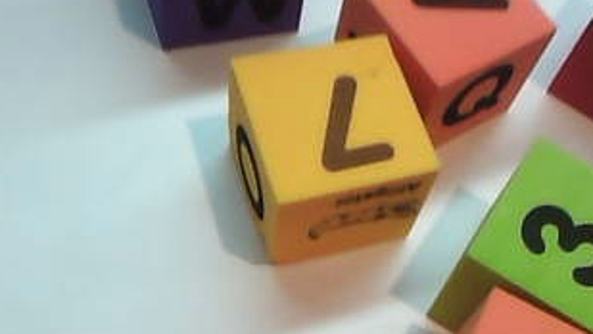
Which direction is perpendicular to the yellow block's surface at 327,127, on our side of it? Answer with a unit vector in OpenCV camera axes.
(0.10, -0.48, -0.87)
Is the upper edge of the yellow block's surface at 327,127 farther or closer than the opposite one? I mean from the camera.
farther
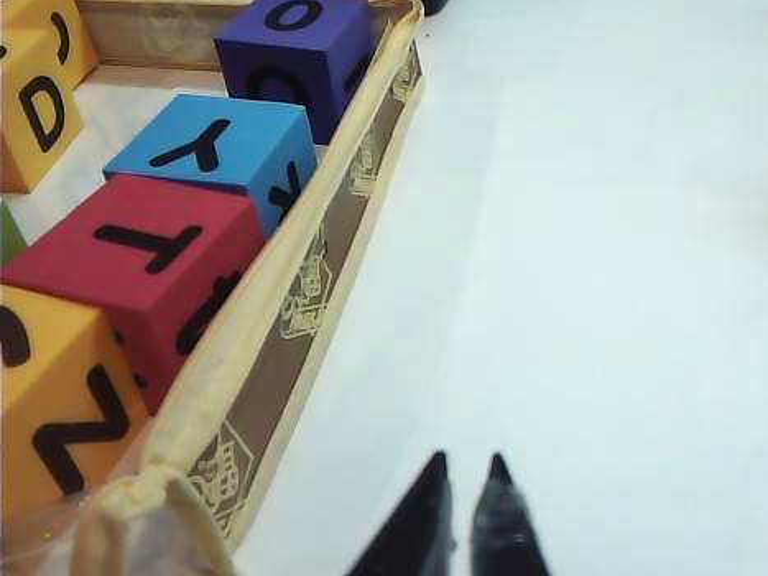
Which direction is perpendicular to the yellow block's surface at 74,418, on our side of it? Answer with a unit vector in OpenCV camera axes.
(0.91, 0.19, -0.37)
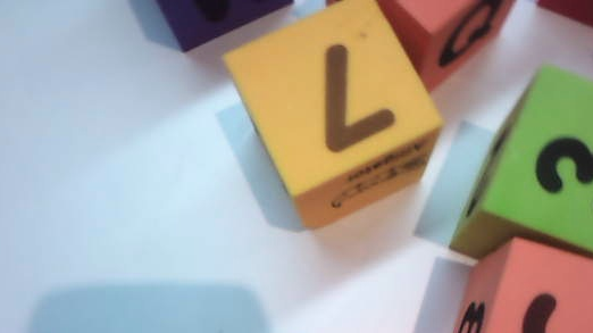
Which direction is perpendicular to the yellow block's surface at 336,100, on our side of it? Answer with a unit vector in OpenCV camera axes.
(-0.09, -0.34, -0.94)
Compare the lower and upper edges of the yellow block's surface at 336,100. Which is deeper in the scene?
the upper edge
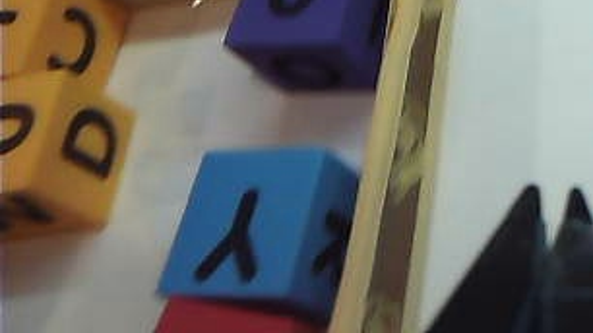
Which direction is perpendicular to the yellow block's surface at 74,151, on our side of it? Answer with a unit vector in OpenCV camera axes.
(0.85, -0.09, -0.52)
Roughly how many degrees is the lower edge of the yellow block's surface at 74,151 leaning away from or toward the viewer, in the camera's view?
toward the viewer by 7°
